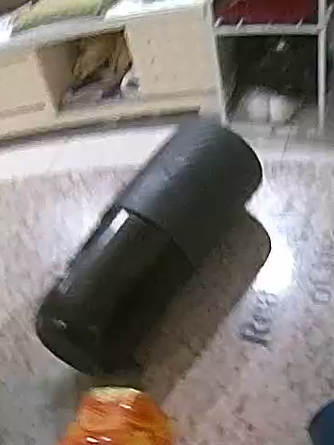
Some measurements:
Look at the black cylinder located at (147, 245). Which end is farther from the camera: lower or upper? The upper end
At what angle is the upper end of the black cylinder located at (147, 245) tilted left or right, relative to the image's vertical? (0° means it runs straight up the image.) Right by 37°
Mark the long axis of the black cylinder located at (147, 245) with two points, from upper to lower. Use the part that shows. (238, 136) and (65, 362)
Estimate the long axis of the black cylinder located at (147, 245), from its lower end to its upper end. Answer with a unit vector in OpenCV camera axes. (0.55, -0.71, 0.44)
